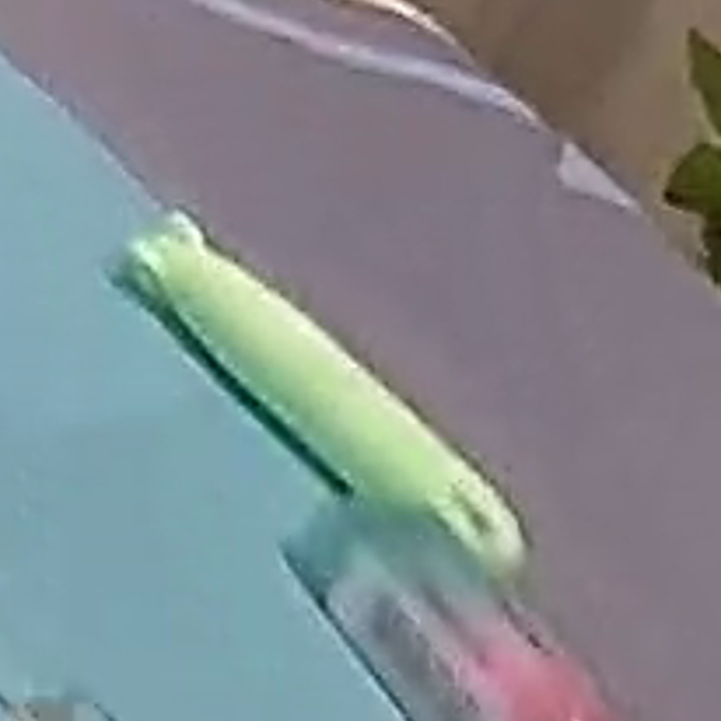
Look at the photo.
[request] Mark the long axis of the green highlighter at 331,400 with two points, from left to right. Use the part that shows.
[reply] 134,241 and 520,568
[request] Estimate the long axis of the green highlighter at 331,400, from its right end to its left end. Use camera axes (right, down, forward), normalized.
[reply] x=-0.71, y=-0.56, z=0.44
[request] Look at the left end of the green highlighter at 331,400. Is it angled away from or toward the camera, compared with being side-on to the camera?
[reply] away
